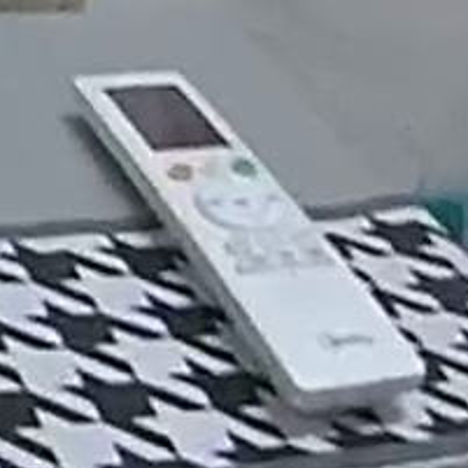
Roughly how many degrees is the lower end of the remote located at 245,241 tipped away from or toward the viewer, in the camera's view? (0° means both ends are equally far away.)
46° toward the viewer
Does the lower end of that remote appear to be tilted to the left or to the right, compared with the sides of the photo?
to the right
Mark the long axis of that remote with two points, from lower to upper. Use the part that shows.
384,432 and 96,56
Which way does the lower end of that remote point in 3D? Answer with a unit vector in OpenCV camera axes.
(0.45, 0.54, -0.71)
